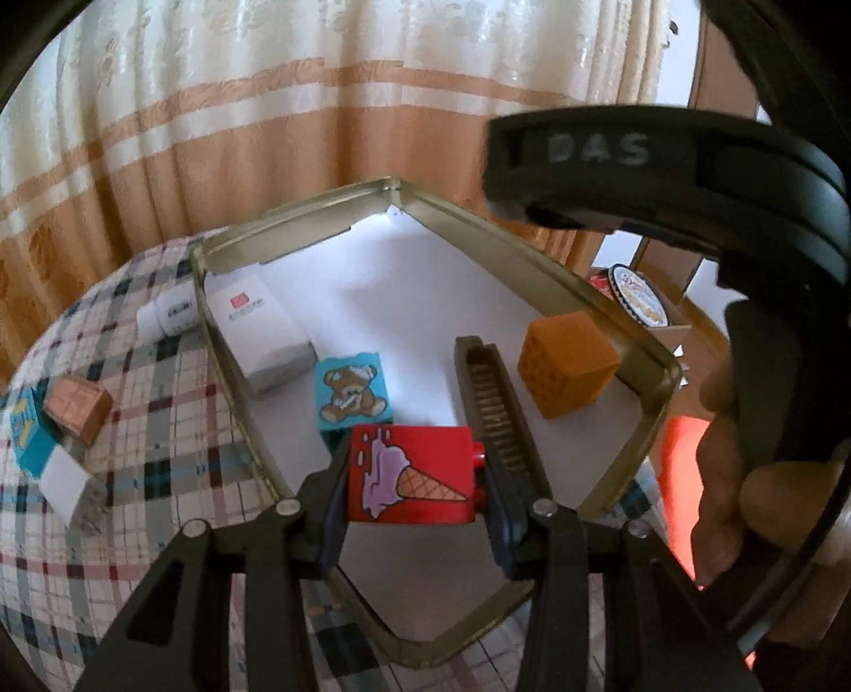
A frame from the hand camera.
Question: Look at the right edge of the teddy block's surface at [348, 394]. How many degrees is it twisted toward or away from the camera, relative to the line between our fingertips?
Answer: 1° away from the camera

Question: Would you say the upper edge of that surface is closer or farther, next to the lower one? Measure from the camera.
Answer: farther

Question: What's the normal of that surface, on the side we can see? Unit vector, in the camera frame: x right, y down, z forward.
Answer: x=0.05, y=-0.68, z=-0.73

